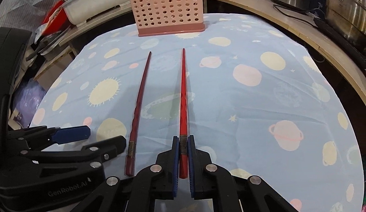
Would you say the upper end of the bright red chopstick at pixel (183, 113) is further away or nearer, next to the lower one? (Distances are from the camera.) Further away
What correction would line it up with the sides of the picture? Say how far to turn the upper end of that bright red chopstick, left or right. 0°
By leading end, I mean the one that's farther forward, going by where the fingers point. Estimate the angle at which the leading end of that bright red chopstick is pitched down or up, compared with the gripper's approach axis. 29° up
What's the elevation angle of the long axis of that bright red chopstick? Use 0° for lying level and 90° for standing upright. 8°
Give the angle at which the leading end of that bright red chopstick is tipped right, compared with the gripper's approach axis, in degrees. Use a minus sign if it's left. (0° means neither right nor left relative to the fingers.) 0
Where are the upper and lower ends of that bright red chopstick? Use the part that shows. (183, 48) and (184, 178)
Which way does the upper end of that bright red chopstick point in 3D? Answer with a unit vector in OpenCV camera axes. (0.00, -0.69, 0.73)
